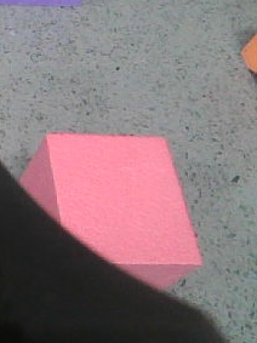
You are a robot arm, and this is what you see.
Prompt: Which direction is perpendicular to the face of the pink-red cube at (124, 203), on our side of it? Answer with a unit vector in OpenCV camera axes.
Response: x=0.37, y=-0.41, z=-0.83

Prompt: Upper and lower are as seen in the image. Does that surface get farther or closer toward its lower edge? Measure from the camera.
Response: closer

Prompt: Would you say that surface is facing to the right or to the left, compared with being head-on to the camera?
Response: right

